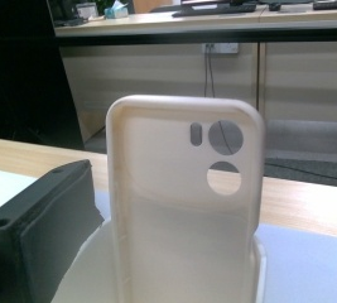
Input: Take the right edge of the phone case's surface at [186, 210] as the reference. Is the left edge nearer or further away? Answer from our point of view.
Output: further away
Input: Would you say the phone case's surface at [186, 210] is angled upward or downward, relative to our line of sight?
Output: downward
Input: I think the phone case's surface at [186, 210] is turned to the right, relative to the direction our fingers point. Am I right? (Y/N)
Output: N
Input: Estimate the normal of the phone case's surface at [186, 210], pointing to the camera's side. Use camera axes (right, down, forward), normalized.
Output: x=-0.41, y=0.23, z=-0.88
